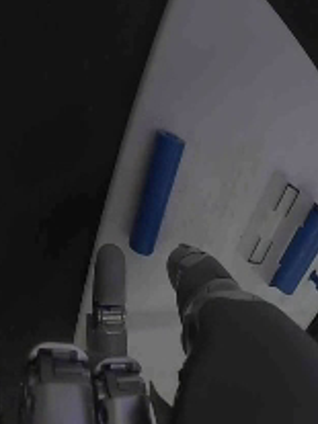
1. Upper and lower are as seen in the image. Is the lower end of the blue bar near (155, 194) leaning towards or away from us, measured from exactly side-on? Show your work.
Ends: lower (139, 254); upper (171, 134)
Axis, upper to lower (right, down, forward): x=-0.31, y=0.90, z=0.30
Result: Away.
